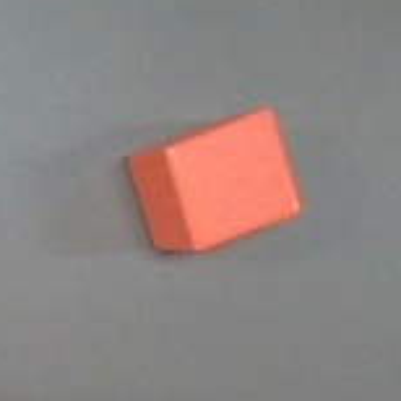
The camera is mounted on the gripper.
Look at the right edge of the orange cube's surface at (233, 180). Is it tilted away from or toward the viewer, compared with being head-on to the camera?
away from the viewer

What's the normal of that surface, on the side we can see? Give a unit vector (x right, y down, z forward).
x=0.39, y=-0.05, z=-0.92

